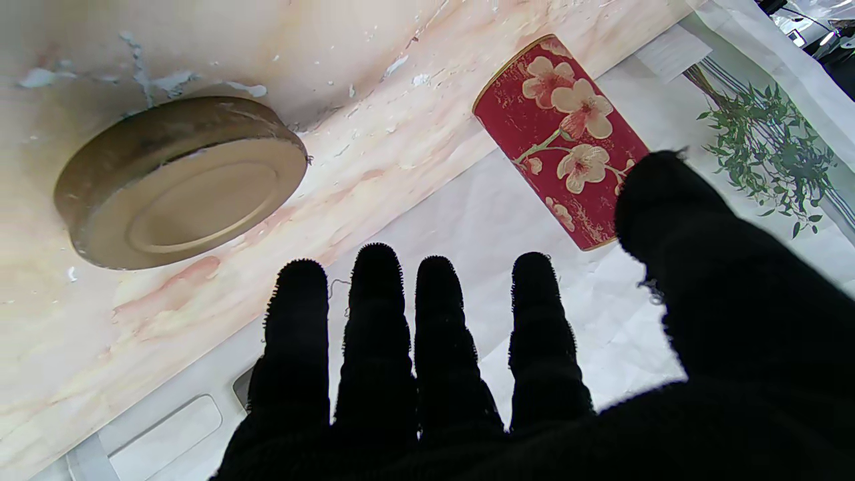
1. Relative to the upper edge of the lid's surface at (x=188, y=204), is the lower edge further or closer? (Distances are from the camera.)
further
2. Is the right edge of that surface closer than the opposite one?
no
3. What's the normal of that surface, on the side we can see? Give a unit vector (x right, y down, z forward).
[0.61, 0.79, -0.08]
